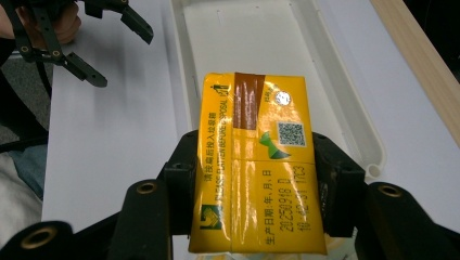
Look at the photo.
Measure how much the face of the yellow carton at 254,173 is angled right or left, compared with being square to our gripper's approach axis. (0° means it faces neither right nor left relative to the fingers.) right by 2°
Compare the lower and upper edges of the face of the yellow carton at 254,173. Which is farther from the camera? upper
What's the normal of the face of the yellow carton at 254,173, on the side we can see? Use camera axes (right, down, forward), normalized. x=0.03, y=-0.36, z=-0.93
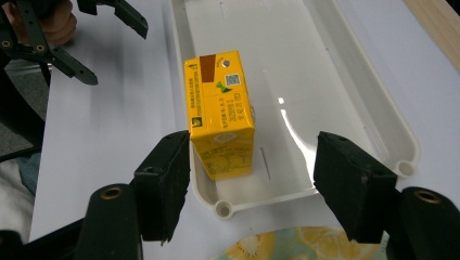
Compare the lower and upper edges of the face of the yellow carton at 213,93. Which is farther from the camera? upper
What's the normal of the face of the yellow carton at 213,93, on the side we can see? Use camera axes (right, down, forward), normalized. x=-0.06, y=-0.44, z=-0.90
